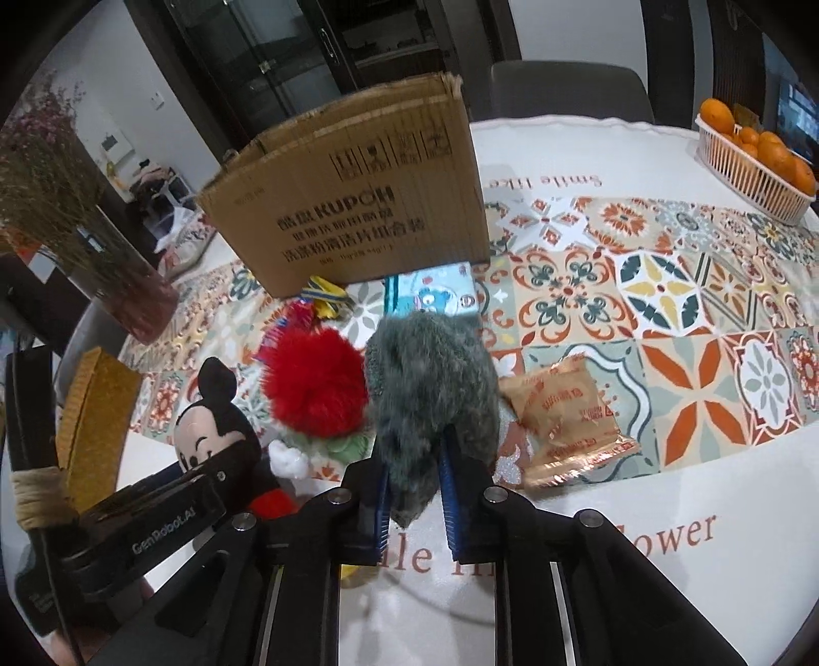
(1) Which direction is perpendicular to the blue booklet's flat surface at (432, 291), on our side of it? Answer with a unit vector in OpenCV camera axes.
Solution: x=-0.29, y=-0.55, z=-0.79
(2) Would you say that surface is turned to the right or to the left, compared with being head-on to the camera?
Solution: to the left
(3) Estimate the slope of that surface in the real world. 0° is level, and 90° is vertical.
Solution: 0 degrees
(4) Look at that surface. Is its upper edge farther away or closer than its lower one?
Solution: farther away
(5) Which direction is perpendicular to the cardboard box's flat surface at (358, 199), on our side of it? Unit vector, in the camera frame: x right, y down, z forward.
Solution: x=-0.06, y=0.82, z=-0.56
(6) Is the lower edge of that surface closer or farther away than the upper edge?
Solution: farther away
